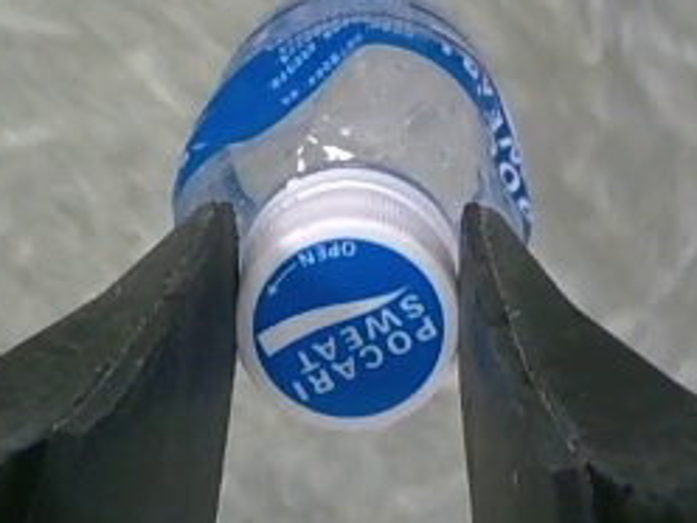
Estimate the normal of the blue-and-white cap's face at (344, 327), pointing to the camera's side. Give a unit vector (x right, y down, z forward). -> x=-0.04, y=0.48, z=-0.88
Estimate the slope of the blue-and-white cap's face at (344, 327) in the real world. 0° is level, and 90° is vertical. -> 16 degrees
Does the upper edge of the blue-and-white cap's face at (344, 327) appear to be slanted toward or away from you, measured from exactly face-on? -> toward
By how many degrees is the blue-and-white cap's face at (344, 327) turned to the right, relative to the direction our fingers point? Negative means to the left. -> 0
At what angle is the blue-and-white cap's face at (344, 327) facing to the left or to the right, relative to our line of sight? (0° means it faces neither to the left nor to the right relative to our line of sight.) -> 3 degrees left
